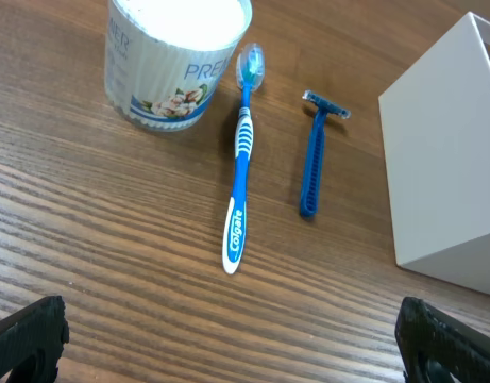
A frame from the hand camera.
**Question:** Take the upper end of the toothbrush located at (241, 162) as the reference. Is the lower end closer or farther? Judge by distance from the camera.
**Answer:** Closer.

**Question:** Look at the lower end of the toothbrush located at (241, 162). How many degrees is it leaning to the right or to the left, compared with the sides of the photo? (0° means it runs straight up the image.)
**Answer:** 5° to the left.

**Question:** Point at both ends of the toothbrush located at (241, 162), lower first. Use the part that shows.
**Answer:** (231, 274) and (251, 43)

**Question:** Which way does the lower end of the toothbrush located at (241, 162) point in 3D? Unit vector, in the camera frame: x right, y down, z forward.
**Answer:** [-0.06, 0.87, -0.49]

